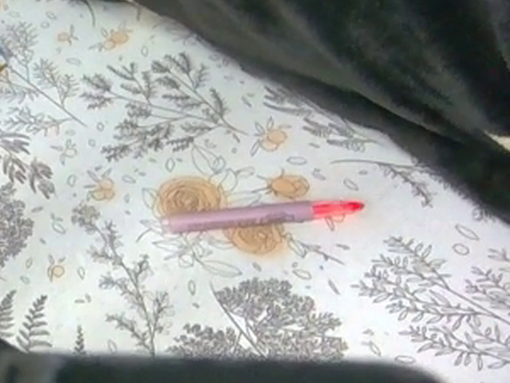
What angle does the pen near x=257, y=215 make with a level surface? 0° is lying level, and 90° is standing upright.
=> 0 deg
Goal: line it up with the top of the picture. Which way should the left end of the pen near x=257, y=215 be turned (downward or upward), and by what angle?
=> Turn it 5 deg up
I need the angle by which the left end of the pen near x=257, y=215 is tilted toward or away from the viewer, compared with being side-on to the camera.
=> 8 deg toward
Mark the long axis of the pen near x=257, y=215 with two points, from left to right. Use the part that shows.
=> x=164, y=224 and x=363, y=206
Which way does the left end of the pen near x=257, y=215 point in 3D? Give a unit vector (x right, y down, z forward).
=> (-0.98, 0.14, -0.14)
